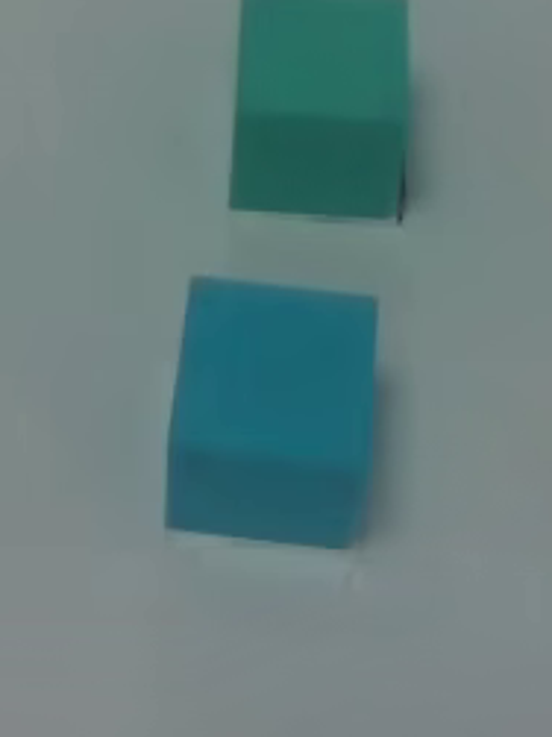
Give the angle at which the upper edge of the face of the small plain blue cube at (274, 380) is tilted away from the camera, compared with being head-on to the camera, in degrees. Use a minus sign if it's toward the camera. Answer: 25
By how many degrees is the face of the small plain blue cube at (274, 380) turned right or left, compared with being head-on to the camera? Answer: 4 degrees right
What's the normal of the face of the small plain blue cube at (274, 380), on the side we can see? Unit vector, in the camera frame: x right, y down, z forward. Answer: x=0.07, y=-0.42, z=-0.91
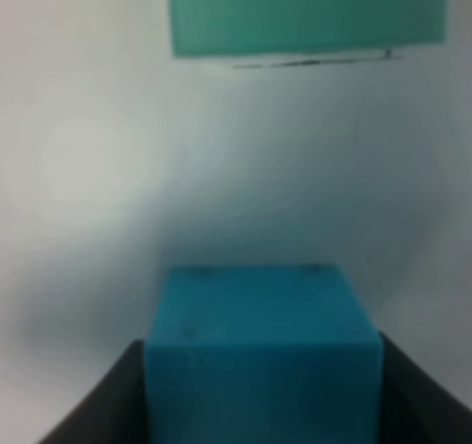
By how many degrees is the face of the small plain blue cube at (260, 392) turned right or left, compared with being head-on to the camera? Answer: 6 degrees right
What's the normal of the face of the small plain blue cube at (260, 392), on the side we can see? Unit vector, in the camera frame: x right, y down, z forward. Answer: x=0.04, y=0.25, z=-0.97
